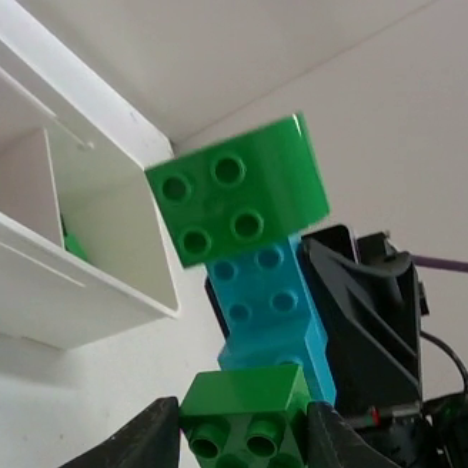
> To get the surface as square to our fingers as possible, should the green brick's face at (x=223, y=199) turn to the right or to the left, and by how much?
0°
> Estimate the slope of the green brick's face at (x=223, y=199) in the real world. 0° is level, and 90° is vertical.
84°
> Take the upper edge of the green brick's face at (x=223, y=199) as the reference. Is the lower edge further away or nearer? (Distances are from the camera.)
further away
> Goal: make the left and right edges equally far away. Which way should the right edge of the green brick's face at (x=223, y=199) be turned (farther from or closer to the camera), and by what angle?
turn it 5° farther from the camera
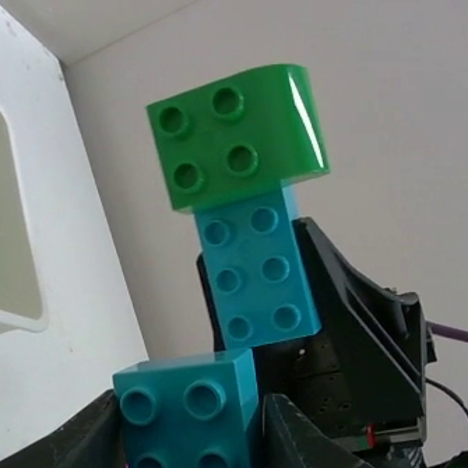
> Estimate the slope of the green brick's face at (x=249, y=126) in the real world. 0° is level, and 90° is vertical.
86°
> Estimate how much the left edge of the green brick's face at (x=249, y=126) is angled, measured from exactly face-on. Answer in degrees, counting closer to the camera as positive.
-4
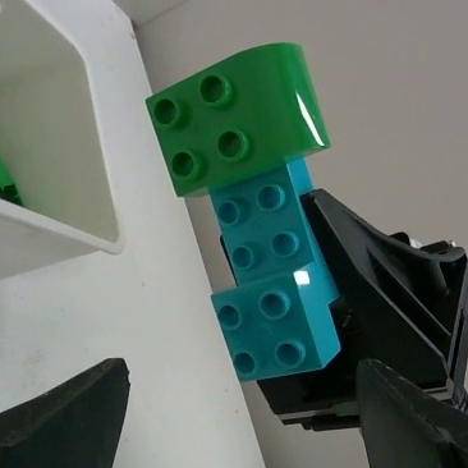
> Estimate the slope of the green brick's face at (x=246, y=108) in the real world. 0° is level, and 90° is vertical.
89°
